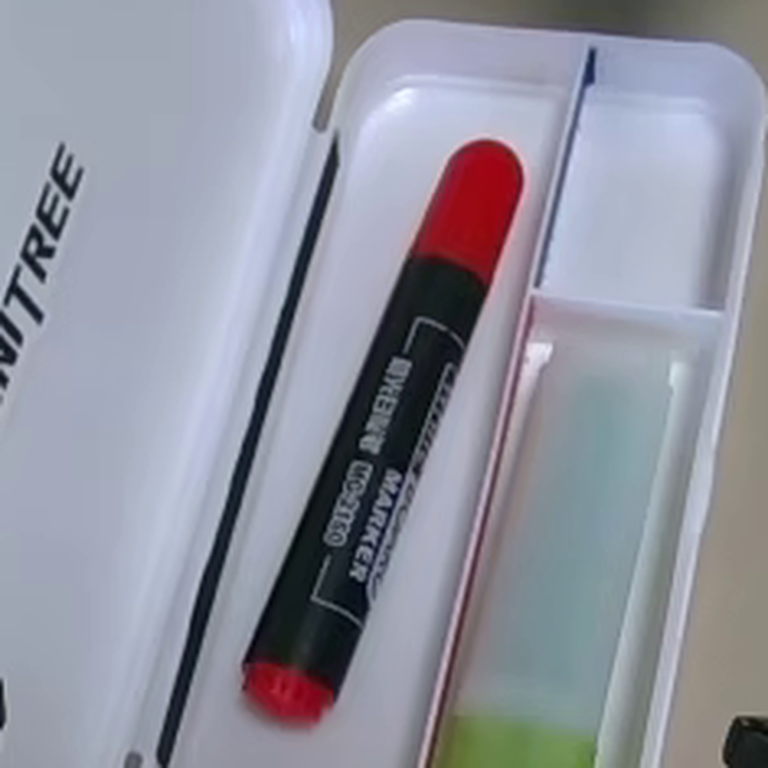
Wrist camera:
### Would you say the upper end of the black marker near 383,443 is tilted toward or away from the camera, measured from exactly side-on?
Away.

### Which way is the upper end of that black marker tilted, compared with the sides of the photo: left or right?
Right.

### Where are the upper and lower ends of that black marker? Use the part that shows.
502,143 and 273,717

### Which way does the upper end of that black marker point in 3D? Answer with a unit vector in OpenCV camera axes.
x=0.33, y=-0.81, z=0.49

